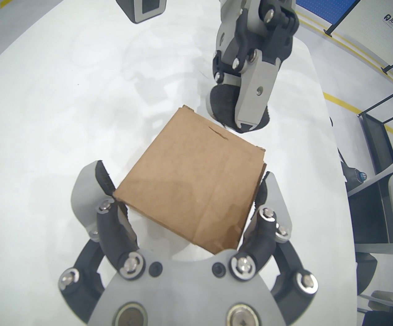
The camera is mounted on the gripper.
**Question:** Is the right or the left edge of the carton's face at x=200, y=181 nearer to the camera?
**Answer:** left

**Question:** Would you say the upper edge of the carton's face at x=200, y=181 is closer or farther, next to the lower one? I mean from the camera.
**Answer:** farther

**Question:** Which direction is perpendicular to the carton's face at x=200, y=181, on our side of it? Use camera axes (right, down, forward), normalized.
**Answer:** x=0.30, y=-0.38, z=-0.88

